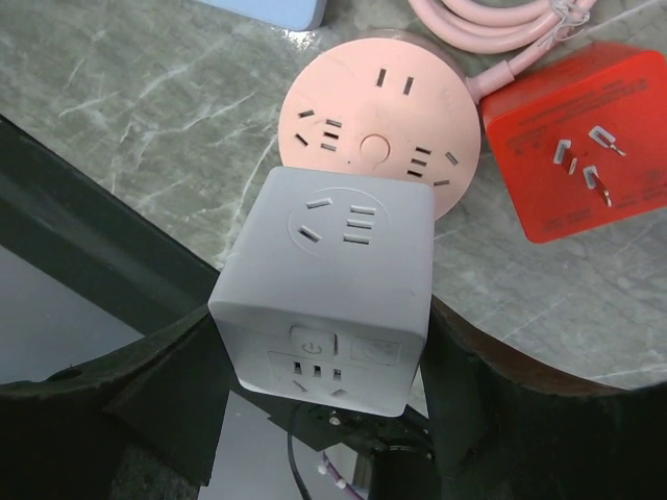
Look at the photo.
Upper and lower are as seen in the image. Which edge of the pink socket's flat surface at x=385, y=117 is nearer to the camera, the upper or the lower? Upper
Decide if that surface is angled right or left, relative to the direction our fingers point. Left
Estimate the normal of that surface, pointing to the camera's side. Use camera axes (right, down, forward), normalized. x=-0.22, y=0.54, z=-0.81
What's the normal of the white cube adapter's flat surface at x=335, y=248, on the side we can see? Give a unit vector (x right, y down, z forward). x=-0.01, y=-0.62, z=-0.78
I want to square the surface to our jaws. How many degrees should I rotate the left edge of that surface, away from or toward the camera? Turn it 1 degree away from the camera
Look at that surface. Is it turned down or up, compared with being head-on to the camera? Up
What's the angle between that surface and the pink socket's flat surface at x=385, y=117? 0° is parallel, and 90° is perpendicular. 73 degrees
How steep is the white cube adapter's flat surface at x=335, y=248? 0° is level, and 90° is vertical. 73 degrees
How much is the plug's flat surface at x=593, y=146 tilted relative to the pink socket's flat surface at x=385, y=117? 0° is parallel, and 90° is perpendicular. 3 degrees
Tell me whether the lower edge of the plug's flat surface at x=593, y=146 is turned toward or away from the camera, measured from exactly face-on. Away
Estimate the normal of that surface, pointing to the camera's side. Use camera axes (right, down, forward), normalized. x=-0.24, y=0.50, z=-0.83
